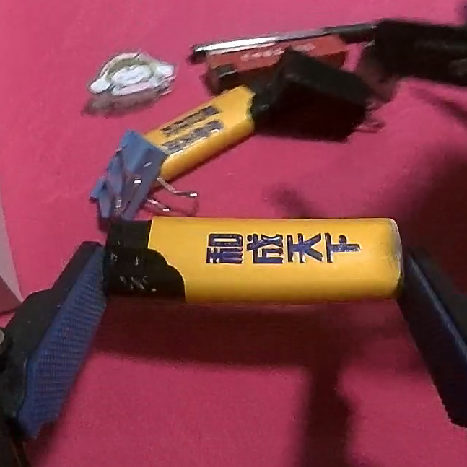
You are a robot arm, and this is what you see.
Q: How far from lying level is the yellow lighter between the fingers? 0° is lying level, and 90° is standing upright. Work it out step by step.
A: Ends: right (x=402, y=258); left (x=104, y=255)
Axis, left to right (right, down, forward): [1.00, 0.01, -0.02]
Up: [0.06, -0.52, -0.85]
Result: 4 deg
